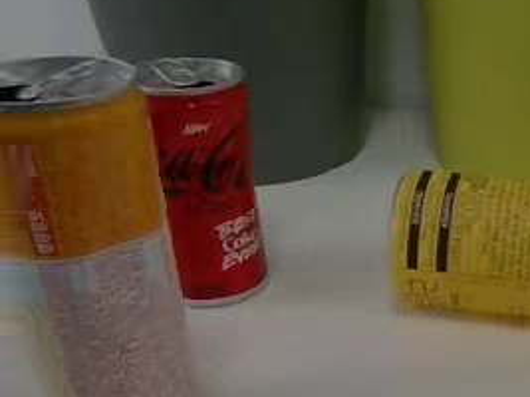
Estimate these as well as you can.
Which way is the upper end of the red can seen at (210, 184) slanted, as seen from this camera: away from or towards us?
towards
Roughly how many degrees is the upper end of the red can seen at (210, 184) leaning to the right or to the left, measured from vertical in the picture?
left by 8 degrees
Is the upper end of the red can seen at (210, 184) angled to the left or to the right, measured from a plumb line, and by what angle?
0 degrees
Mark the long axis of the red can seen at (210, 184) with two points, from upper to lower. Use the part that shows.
(192, 57) and (228, 303)
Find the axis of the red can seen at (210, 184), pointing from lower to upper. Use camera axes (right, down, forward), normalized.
x=-0.08, y=-0.93, z=-0.36
